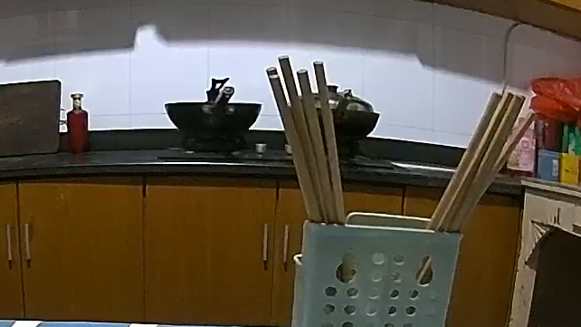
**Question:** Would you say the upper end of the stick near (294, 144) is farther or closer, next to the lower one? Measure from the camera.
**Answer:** Closer.

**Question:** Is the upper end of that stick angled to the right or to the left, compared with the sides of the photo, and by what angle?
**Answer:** Left by 16°.

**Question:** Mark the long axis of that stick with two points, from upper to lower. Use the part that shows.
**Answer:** (271, 67) and (316, 221)

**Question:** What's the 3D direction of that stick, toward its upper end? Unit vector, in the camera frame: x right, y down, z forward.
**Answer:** [-0.24, -0.87, -0.43]

